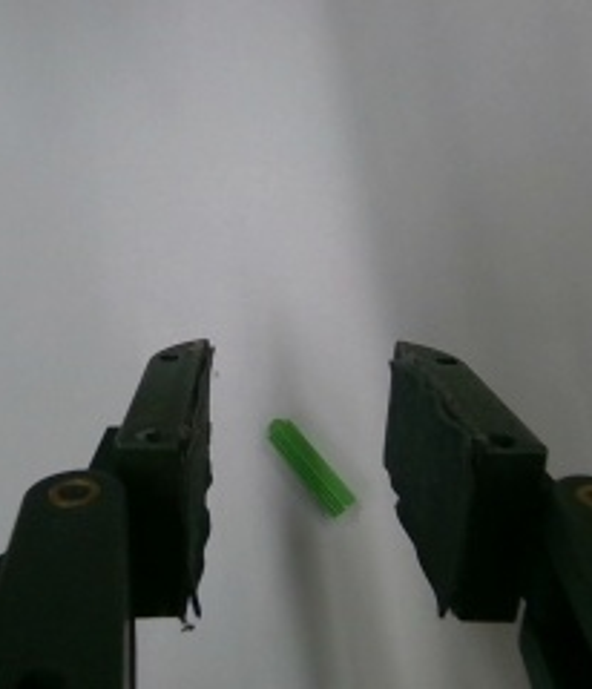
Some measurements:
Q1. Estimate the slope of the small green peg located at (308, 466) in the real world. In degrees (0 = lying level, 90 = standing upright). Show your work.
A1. Ends: lower (345, 512); upper (273, 421)
Axis, upper to lower (right, down, forward): (0.63, 0.76, -0.18)
Up: (0.06, -0.23, -0.97)
Result: 2°

